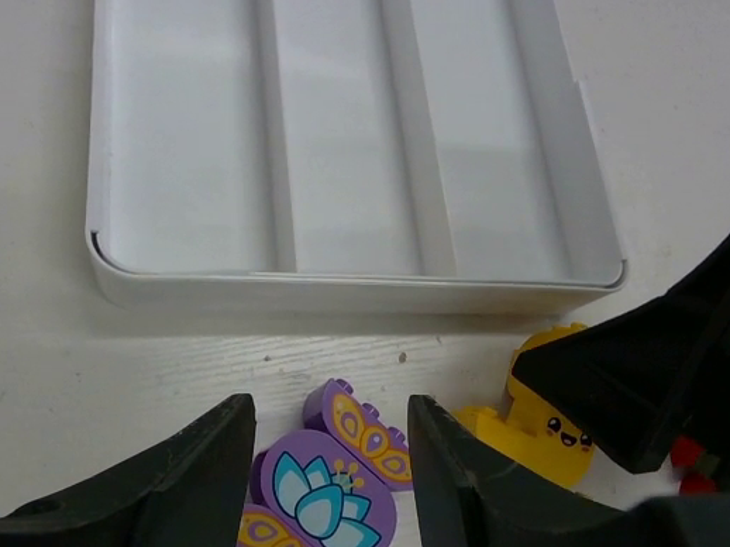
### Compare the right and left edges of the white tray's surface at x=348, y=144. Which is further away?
Right

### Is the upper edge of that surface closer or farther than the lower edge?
Farther

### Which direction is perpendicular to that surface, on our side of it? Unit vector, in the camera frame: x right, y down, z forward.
(0.34, -0.38, -0.86)

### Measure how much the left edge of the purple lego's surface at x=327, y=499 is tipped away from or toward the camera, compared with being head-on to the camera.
Toward by 17°

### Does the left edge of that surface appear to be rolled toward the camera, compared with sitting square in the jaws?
Yes

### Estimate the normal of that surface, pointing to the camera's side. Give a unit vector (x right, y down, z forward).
(0.35, -0.40, -0.85)

